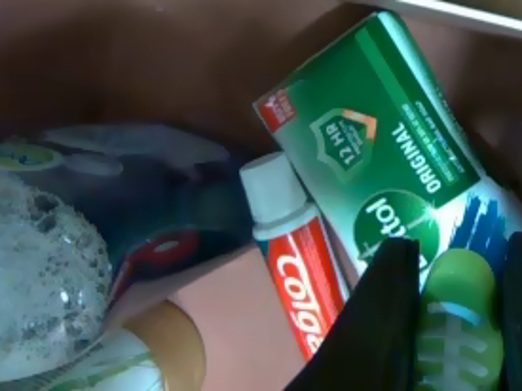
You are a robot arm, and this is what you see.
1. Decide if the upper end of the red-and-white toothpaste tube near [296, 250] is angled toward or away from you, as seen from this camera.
Toward me
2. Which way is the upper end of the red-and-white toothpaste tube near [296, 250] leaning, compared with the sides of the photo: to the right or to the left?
To the left
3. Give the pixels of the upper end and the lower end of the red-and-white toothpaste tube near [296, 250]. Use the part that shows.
[263, 157] and [331, 348]
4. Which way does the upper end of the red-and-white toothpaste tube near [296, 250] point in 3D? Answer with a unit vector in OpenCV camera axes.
x=-0.35, y=-0.93, z=-0.13
